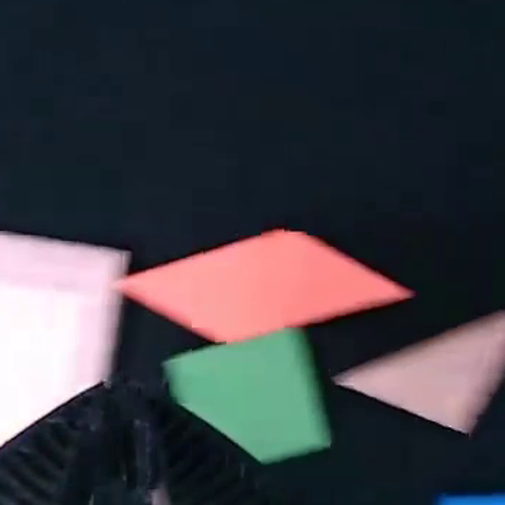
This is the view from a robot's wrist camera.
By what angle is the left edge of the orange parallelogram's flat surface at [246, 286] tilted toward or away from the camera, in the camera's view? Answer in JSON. {"direction": "toward", "degrees": 2}
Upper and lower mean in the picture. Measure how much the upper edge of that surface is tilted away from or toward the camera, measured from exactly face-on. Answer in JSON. {"direction": "toward", "degrees": 3}
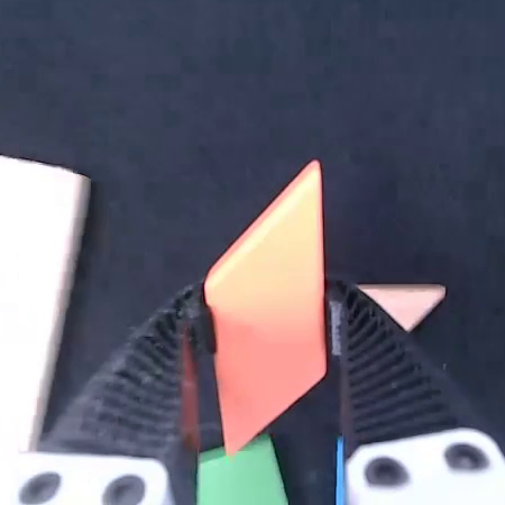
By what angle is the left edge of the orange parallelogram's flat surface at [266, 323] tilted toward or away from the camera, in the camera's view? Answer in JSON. {"direction": "away", "degrees": 6}
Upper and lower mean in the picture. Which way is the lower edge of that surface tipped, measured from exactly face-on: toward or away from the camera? Away.
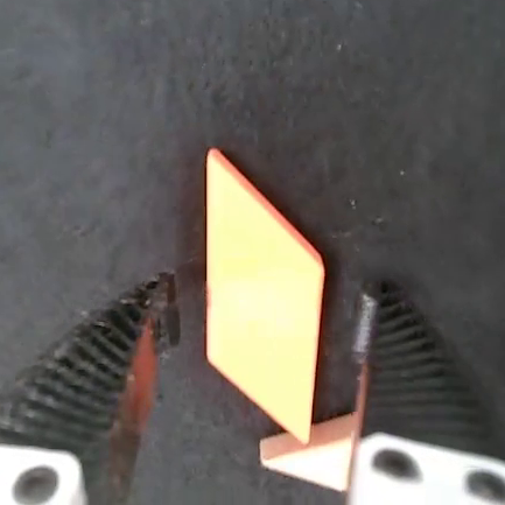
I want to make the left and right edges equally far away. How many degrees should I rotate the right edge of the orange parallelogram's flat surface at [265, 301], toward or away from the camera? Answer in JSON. {"turn": "away", "degrees": 6}
